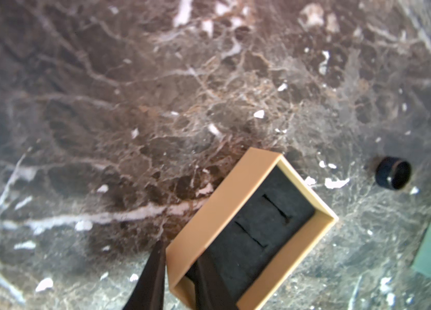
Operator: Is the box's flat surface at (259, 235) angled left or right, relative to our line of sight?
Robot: Right
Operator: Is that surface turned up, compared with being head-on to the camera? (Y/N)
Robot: N
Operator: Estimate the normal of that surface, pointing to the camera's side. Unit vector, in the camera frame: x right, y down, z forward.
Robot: [0.22, 0.16, -0.96]
